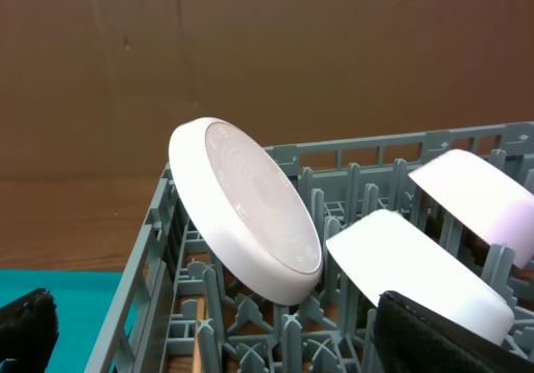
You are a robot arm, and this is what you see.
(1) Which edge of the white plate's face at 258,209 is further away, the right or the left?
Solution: The right edge.
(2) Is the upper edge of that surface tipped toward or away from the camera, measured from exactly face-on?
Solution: Away from the camera.
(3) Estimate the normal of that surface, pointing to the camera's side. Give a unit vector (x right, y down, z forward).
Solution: (0.77, -0.54, -0.34)
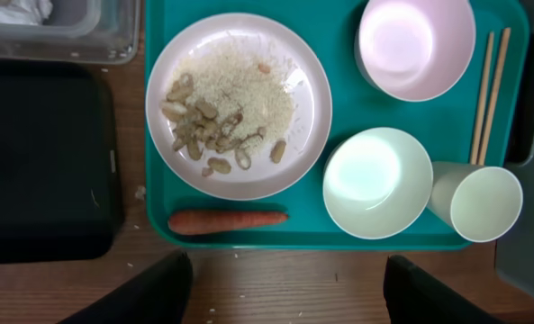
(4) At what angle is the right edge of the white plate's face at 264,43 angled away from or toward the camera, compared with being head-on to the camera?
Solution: 4° away from the camera.
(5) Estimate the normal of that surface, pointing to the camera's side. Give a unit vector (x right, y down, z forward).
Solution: (0.08, 0.18, -0.98)
